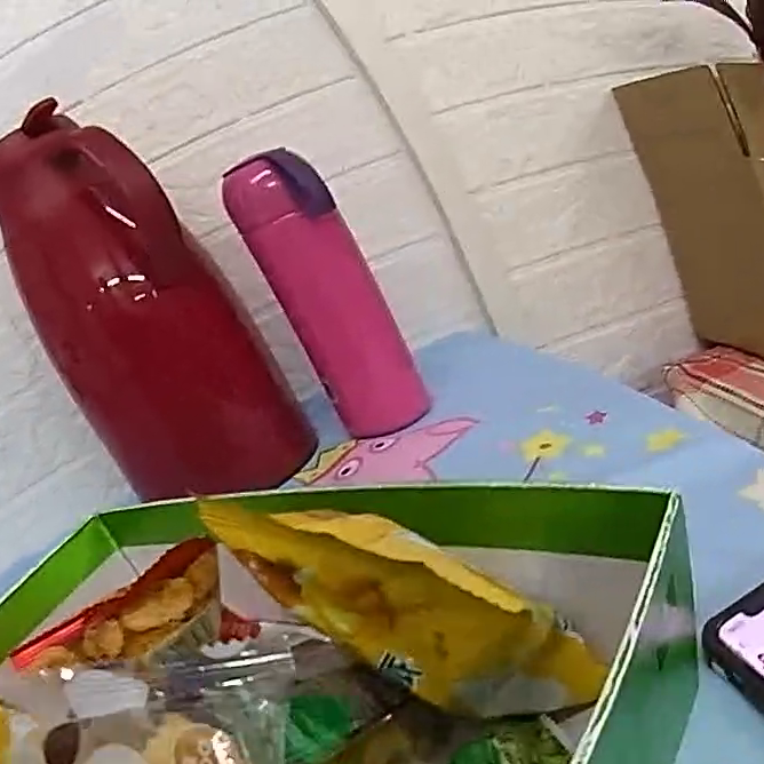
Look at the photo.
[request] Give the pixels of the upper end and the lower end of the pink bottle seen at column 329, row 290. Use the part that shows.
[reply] column 257, row 155 and column 393, row 431
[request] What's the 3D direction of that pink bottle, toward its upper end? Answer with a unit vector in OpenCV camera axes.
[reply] [-0.35, -0.88, -0.34]
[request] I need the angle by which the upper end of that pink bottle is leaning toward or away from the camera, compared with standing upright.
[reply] 3 degrees toward
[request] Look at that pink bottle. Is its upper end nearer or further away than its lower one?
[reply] nearer
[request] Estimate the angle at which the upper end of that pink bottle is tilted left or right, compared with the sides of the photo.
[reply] 26 degrees left
